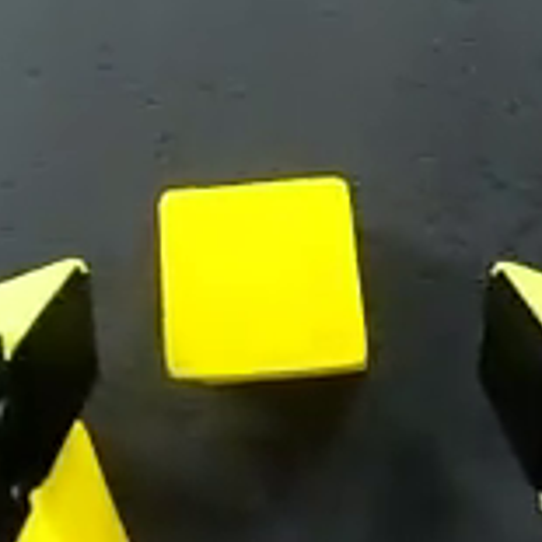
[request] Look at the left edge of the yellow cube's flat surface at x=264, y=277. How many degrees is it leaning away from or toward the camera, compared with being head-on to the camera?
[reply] 8 deg away.
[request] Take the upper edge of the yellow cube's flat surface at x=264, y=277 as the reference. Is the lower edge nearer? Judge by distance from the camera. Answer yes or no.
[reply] Yes.
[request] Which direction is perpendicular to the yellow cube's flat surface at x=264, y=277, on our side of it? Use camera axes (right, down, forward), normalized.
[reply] (-0.12, -0.15, -0.98)
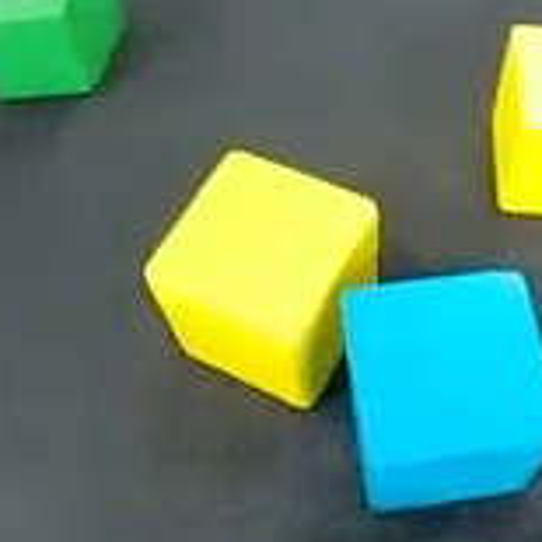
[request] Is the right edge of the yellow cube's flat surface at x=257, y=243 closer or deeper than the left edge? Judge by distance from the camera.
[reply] Closer.
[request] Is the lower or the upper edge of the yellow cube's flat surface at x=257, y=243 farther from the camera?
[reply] Upper.
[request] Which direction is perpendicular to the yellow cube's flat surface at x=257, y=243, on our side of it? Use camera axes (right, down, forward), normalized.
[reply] (-0.13, -0.51, -0.85)
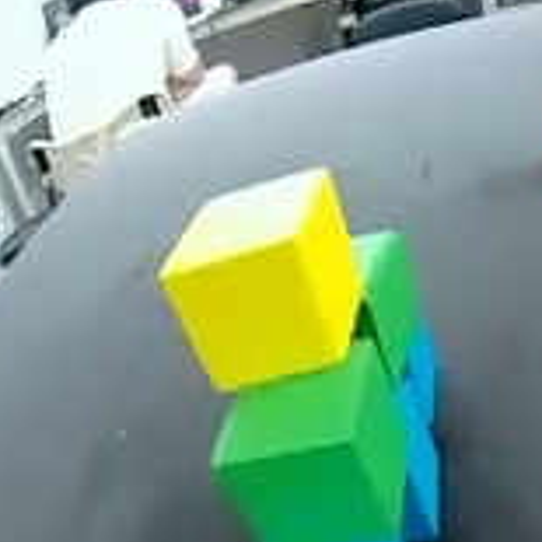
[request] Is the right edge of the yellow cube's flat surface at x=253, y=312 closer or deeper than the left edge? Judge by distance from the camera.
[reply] Closer.
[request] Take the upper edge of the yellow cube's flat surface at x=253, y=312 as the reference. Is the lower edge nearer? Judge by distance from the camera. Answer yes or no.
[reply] No.
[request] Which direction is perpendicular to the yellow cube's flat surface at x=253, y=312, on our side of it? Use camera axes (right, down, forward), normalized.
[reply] (-0.20, 0.50, -0.84)
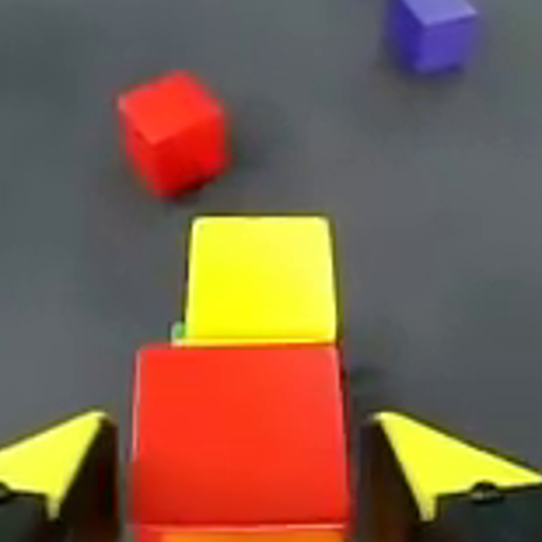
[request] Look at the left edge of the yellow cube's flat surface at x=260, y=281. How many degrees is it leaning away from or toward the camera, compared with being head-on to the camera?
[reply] 1 deg away.
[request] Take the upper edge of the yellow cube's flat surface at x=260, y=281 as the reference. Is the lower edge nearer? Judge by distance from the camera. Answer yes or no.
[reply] Yes.
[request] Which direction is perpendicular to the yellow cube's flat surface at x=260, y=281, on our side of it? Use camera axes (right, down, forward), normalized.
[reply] (0.00, -0.55, -0.83)
